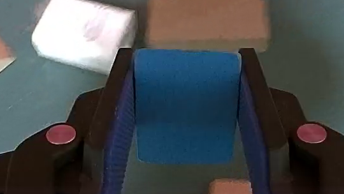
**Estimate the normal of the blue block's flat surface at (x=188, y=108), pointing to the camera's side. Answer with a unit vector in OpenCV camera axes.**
[-0.05, 0.51, -0.86]

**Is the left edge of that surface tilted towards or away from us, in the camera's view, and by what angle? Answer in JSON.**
{"direction": "away", "degrees": 1}

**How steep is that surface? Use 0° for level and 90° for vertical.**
54 deg

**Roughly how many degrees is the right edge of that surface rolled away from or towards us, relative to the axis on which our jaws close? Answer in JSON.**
{"direction": "towards", "degrees": 1}

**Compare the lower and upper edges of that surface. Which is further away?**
the lower edge

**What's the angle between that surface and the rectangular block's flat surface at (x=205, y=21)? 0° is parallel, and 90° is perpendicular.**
51 deg

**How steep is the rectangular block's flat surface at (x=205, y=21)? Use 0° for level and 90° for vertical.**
3 deg

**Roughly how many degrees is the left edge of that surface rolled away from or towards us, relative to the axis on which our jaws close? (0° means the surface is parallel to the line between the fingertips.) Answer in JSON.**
{"direction": "away", "degrees": 1}

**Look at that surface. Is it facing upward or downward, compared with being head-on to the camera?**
up

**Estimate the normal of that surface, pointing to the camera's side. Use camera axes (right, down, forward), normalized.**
[-0.05, -0.34, -0.94]

